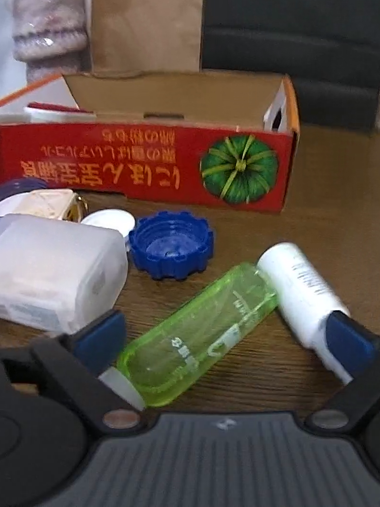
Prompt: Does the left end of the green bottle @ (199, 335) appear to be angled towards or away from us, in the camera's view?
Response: Towards us.

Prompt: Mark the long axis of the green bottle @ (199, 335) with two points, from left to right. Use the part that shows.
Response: (131, 392) and (265, 275)

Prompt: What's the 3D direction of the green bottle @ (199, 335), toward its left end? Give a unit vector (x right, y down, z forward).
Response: x=-0.70, y=0.48, z=-0.53

